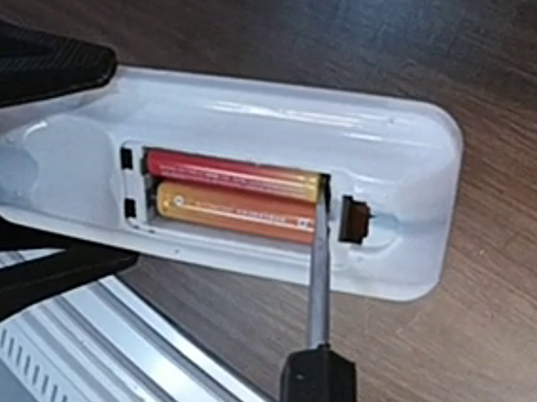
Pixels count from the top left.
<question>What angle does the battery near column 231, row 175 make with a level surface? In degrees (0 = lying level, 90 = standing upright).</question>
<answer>20 deg</answer>
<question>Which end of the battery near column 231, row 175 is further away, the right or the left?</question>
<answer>The left end</answer>
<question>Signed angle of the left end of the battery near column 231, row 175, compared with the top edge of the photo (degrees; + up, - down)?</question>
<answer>9</answer>
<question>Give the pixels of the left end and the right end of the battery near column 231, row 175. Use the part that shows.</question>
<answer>column 145, row 161 and column 318, row 188</answer>
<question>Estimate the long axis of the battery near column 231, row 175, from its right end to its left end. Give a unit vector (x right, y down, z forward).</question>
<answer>(-0.97, -0.15, 0.20)</answer>
